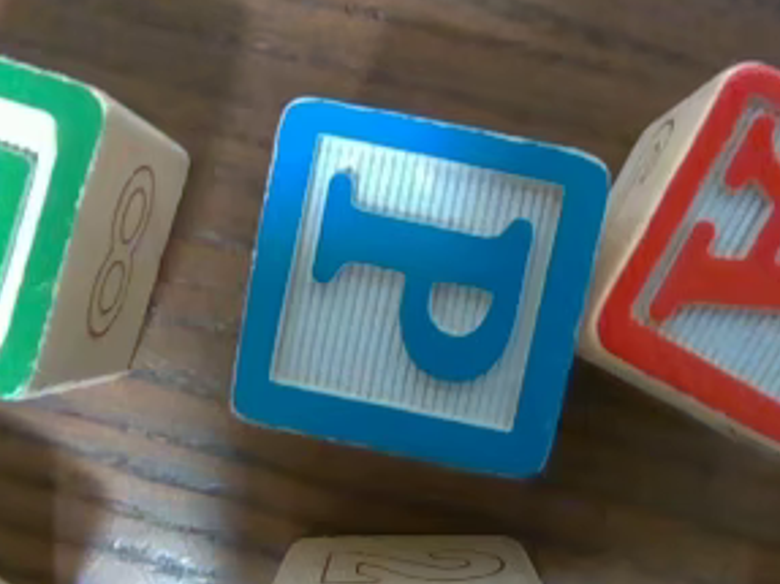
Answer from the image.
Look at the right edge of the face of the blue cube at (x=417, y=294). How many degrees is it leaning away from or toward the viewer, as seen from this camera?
0°.

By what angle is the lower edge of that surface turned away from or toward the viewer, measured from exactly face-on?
Toward by 1°.

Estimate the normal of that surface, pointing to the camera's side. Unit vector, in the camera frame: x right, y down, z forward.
(-0.02, -0.02, -1.00)

